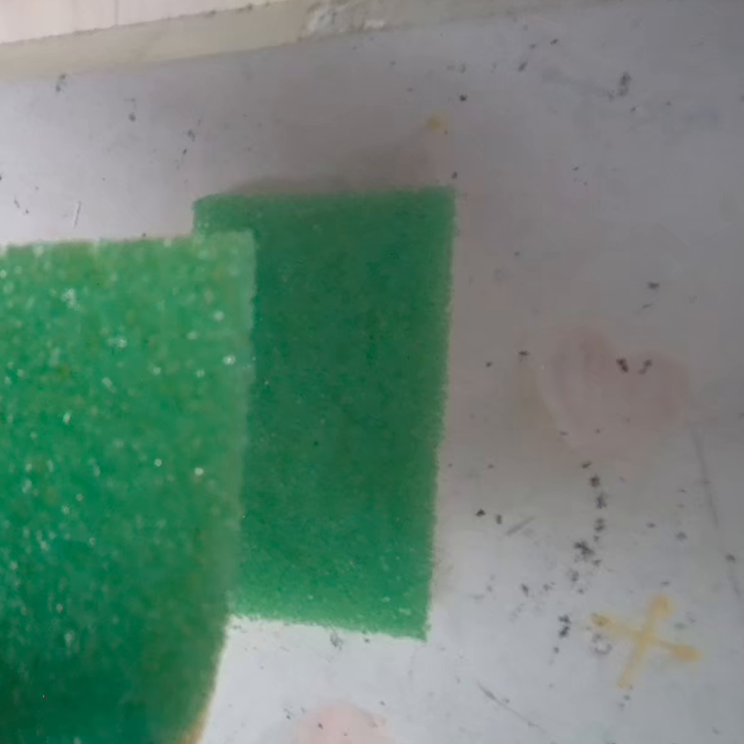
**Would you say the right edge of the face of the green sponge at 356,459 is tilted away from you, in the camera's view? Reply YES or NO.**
YES

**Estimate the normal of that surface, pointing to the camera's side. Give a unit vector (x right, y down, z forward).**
x=0.30, y=0.02, z=-0.95

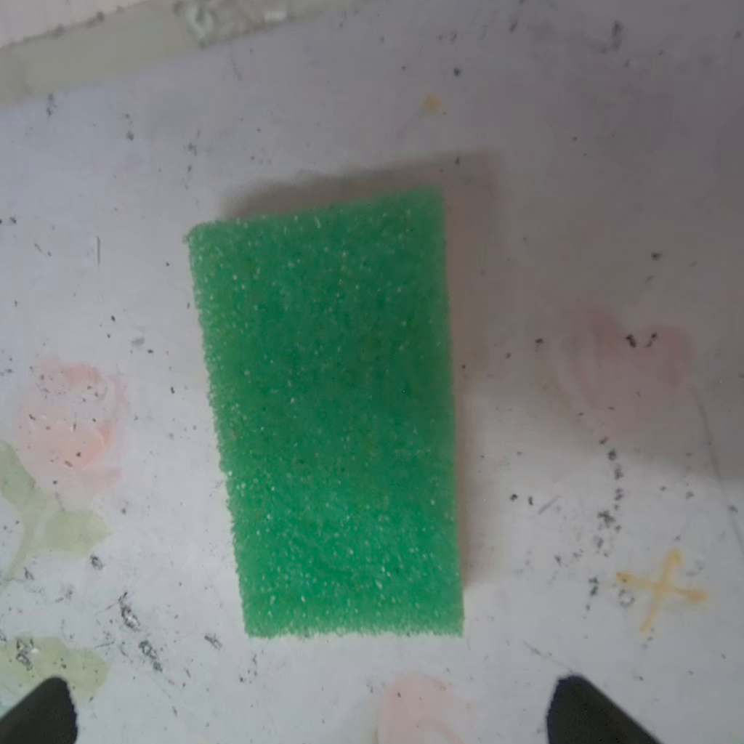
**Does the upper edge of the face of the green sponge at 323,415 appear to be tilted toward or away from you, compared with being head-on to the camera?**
Toward me.

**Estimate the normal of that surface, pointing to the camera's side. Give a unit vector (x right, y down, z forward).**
x=-0.02, y=0.09, z=-1.00

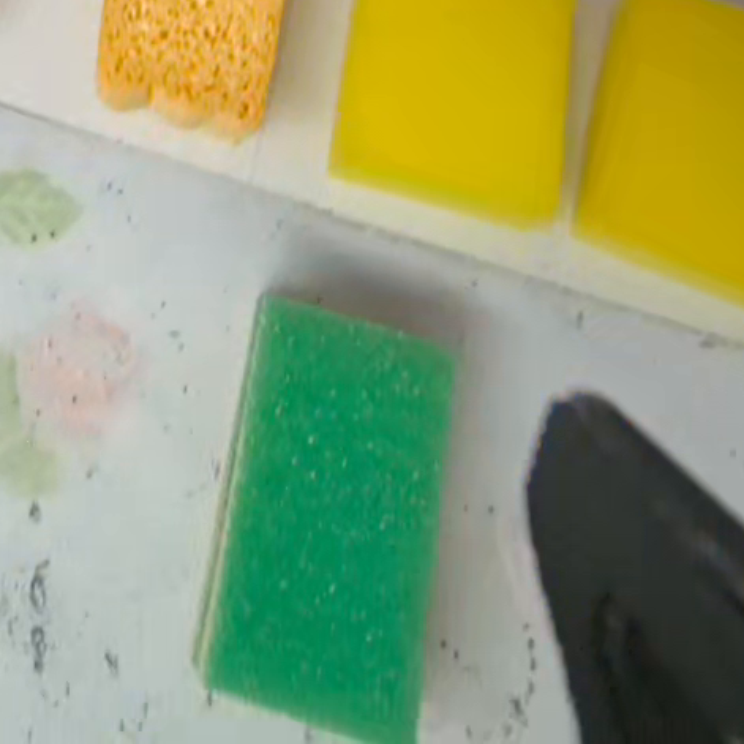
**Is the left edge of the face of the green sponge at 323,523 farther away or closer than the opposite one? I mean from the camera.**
Closer.

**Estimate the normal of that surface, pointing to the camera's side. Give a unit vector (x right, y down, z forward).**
x=0.21, y=-0.01, z=-0.98

